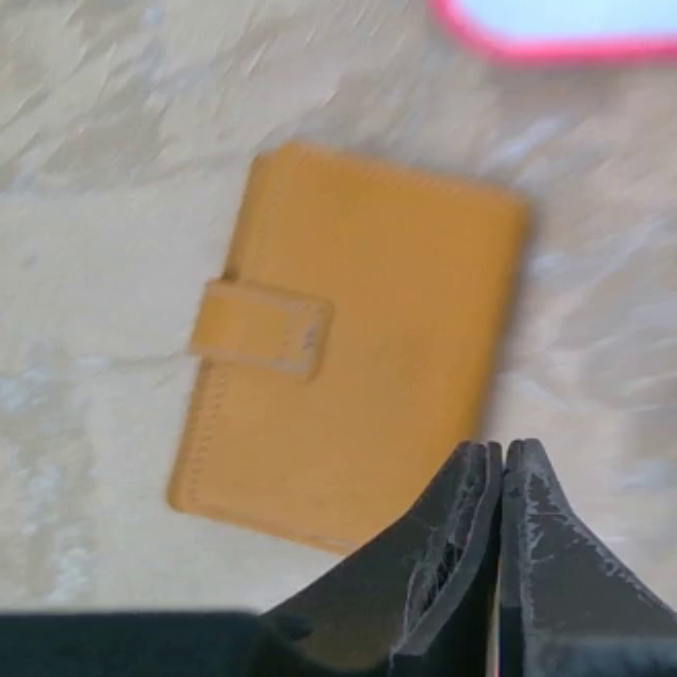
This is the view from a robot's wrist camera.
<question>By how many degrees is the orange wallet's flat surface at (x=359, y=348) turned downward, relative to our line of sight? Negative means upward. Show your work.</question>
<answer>Normal (right, down, forward): [-0.35, -0.09, -0.93]
Result: -5</answer>
